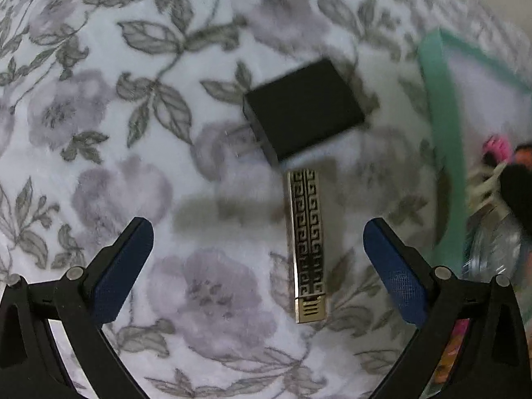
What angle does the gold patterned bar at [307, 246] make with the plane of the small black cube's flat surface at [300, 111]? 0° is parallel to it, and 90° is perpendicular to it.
2 deg
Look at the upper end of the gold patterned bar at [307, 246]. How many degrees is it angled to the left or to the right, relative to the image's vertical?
left by 4 deg
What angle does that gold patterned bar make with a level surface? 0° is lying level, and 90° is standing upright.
1 deg
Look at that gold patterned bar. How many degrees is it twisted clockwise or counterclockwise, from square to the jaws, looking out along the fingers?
CCW by 5 deg
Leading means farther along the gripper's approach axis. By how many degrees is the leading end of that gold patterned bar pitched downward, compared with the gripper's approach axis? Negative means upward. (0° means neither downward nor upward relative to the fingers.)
-62
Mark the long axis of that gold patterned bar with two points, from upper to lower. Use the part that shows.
[301, 169] and [311, 322]
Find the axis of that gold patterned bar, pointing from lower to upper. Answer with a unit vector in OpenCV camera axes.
x=-0.08, y=-1.00, z=0.02
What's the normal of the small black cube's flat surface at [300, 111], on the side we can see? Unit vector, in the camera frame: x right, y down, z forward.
x=0.05, y=0.01, z=-1.00
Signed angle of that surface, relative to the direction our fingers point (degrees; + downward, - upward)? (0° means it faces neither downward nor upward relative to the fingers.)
-27
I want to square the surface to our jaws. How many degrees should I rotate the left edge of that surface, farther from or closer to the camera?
0 deg
